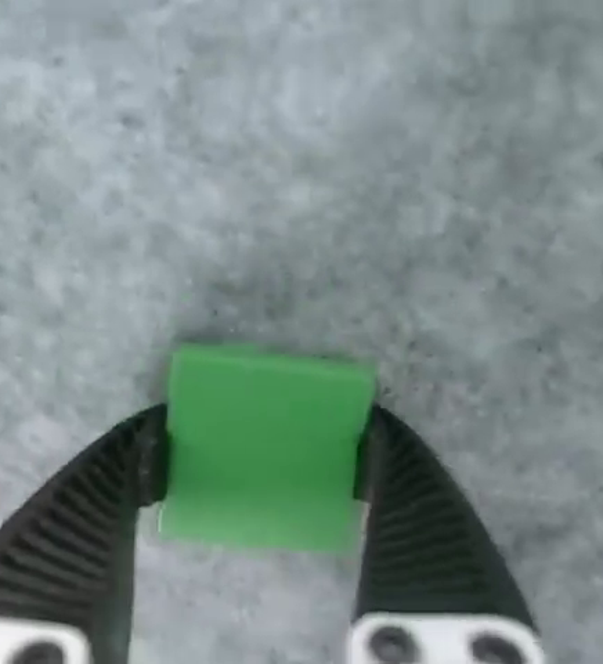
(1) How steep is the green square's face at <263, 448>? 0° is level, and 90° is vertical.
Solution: 3 degrees.
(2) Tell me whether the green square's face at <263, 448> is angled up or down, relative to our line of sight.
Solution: Down.
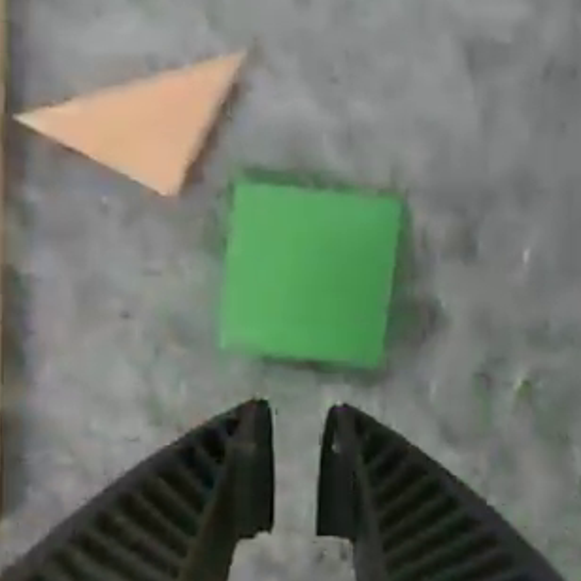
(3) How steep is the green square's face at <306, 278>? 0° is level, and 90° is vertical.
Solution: 5 degrees.
